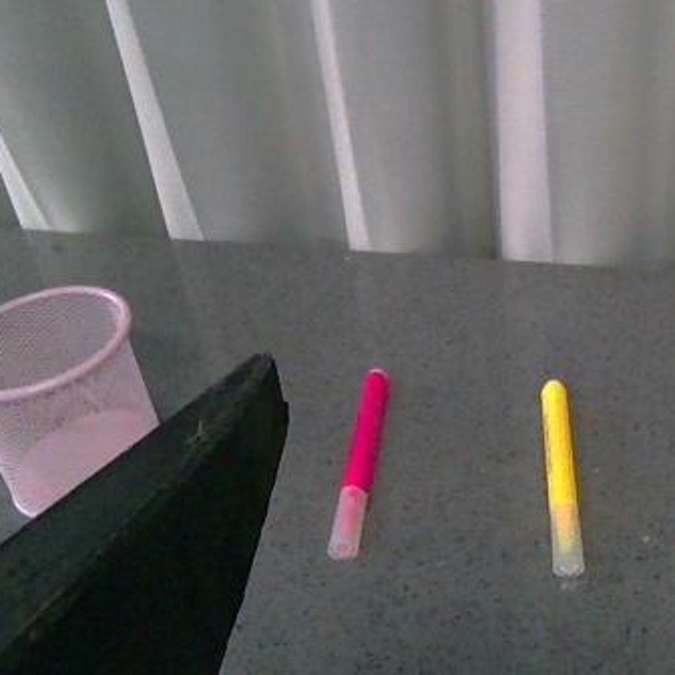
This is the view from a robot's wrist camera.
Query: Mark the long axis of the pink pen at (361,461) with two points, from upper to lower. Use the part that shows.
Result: (380,370) and (340,559)
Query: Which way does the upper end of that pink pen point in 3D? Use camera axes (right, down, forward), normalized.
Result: x=0.18, y=-0.65, z=0.74
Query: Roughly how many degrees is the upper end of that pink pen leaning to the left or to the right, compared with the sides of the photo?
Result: 12° to the right
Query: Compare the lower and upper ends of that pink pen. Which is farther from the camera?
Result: The upper end
